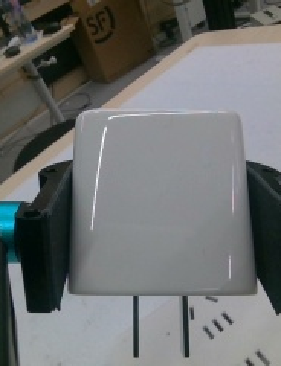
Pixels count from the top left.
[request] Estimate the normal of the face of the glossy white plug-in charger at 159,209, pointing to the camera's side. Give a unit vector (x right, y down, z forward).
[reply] [0.01, -0.22, -0.98]
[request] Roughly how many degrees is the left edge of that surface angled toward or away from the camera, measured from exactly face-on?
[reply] toward by 4 degrees
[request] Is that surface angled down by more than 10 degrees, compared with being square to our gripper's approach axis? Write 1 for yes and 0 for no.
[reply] 0
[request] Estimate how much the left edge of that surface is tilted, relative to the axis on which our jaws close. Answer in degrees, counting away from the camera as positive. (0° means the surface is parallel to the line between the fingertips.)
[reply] 1
